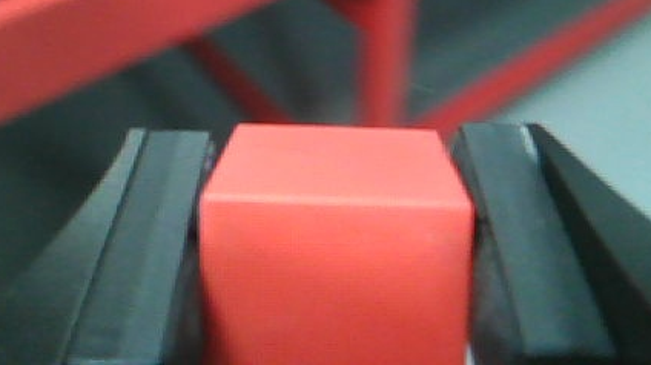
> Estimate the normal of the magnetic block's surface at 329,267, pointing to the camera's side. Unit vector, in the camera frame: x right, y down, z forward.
x=0.00, y=0.39, z=-0.92
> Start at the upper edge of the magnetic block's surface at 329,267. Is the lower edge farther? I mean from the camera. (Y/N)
Y
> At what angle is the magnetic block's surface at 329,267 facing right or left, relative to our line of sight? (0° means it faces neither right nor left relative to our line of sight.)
0°.
